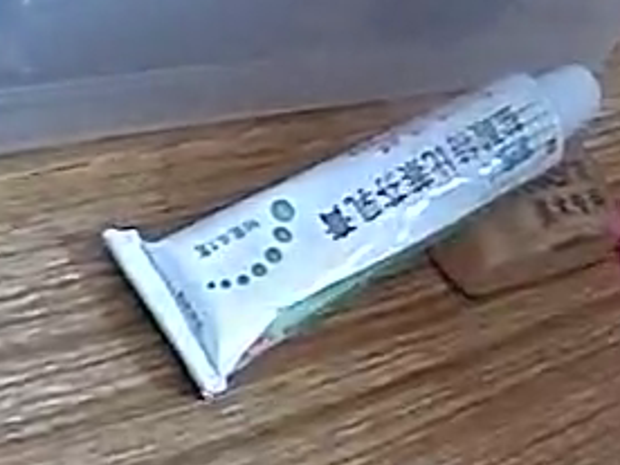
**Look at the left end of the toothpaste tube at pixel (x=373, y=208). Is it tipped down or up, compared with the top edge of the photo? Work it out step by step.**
Ends: left (x=146, y=335); right (x=593, y=75)
Result: Down

